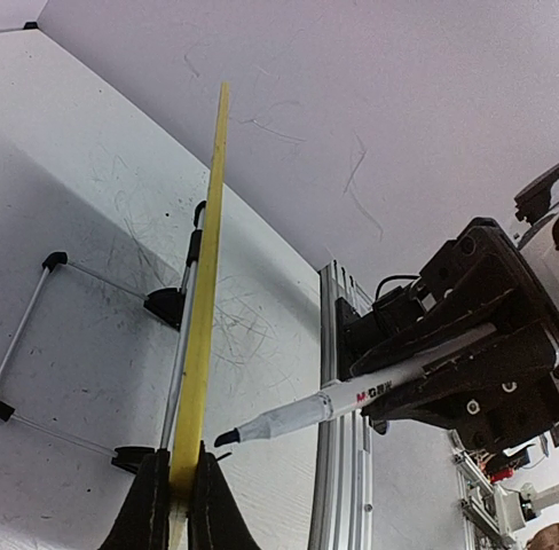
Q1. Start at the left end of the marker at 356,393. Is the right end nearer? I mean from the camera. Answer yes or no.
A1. No

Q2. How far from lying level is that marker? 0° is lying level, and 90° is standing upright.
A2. 39°

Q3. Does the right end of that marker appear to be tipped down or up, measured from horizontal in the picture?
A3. Up

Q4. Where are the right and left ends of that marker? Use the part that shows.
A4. 493,326 and 213,443

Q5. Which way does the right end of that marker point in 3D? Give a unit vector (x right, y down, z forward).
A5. (0.90, -0.23, 0.37)

